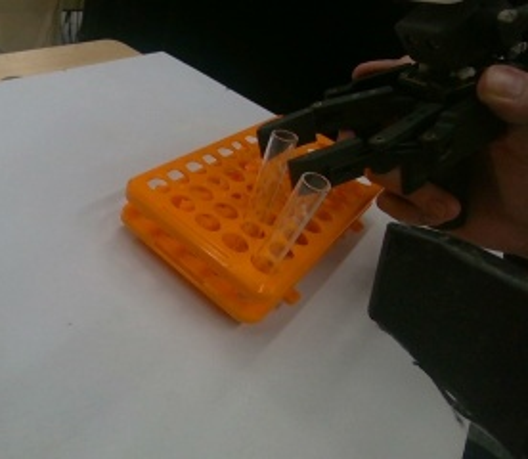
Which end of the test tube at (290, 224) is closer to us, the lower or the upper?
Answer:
Upper.
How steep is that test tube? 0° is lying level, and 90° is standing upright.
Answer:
82°.
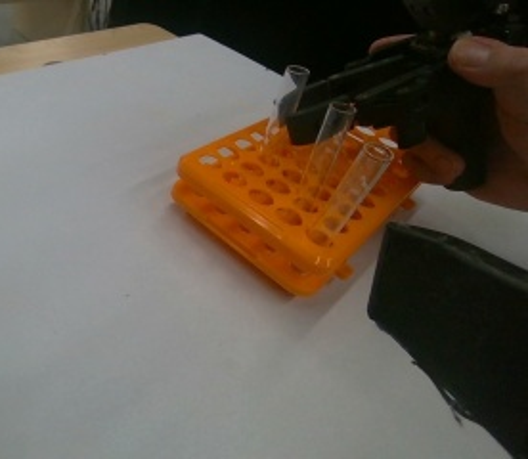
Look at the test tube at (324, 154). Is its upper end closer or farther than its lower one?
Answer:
Closer.
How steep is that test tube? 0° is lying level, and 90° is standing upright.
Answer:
80°.
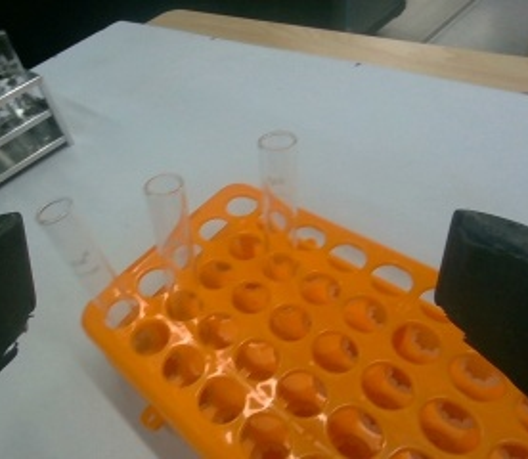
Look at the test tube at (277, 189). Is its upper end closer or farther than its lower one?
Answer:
Closer.
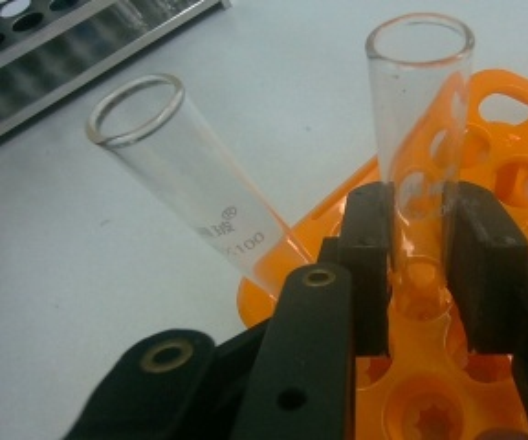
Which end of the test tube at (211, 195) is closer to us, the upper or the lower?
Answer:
Upper.
